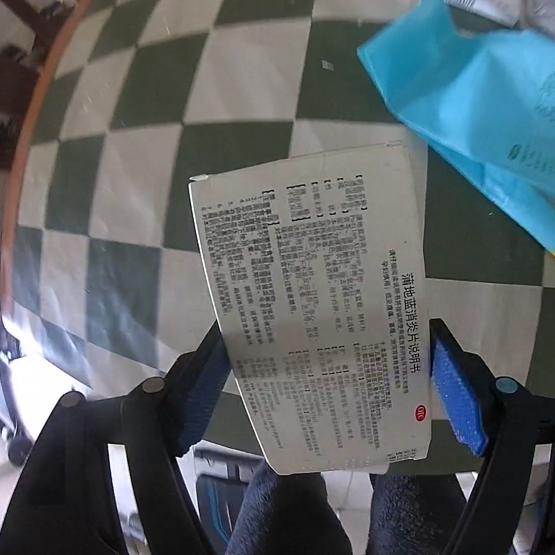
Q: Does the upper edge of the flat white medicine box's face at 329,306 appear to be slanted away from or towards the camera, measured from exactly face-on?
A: towards
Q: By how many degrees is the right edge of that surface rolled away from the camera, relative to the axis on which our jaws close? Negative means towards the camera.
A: -1
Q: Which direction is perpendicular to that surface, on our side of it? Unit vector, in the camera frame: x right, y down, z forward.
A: x=-0.16, y=0.23, z=-0.96
